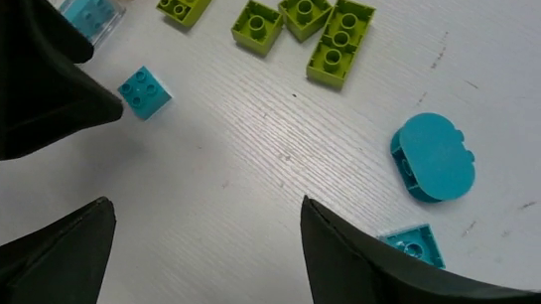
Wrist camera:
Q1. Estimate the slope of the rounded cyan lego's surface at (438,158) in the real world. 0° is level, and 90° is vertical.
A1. 0°.

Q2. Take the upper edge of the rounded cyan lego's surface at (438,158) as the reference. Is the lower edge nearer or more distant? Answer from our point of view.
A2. Nearer.

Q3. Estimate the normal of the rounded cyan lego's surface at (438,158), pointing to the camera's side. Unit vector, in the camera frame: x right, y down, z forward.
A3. [-0.07, -0.19, -0.98]

